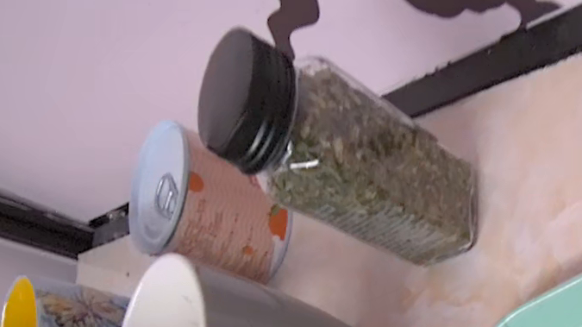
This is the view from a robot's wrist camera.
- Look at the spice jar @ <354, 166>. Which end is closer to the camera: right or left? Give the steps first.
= Ends: right <475, 237>; left <203, 77>
Axis, left to right (right, down, forward): [0.85, 0.37, 0.37]
Result: left
